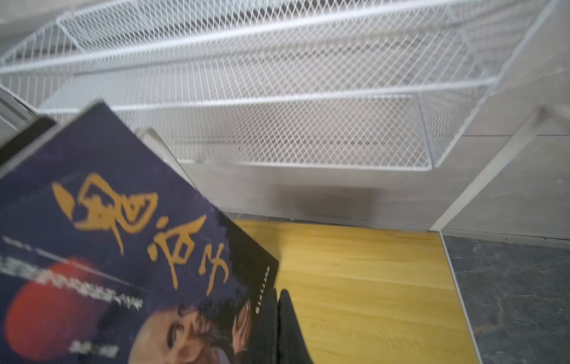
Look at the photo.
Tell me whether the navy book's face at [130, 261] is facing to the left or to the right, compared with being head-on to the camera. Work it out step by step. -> Normal (right, down, forward): [0.85, -0.10, -0.52]
Result: Right
